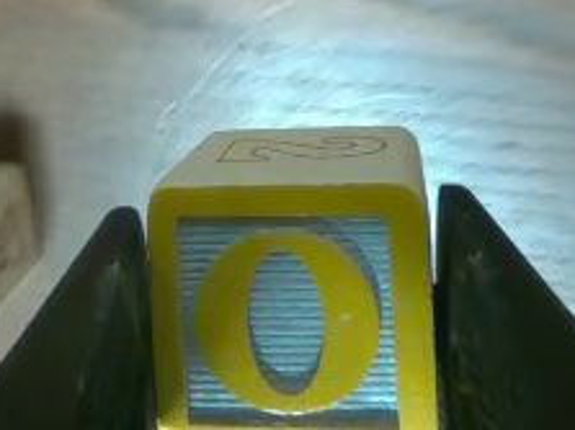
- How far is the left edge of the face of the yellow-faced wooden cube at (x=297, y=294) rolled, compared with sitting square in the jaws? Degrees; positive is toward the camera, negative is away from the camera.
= -8
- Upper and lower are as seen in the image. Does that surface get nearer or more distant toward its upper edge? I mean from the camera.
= nearer
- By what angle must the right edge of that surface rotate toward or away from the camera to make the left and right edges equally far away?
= turn it 6 degrees away from the camera
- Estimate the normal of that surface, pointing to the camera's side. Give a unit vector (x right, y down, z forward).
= x=-0.12, y=0.24, z=-0.96
